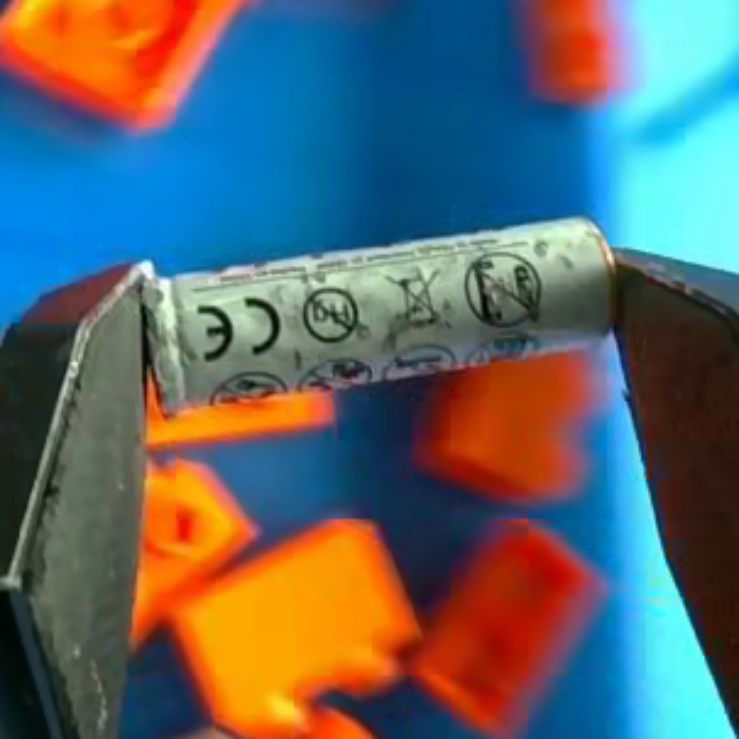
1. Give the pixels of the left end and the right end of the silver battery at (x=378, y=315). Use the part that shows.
(x=150, y=350) and (x=614, y=279)
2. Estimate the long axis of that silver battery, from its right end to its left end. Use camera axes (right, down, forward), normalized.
x=-0.98, y=0.16, z=-0.11
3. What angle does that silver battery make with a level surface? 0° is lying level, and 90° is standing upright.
16°
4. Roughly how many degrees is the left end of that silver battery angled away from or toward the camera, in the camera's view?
8° toward
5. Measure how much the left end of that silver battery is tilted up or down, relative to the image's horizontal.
9° down
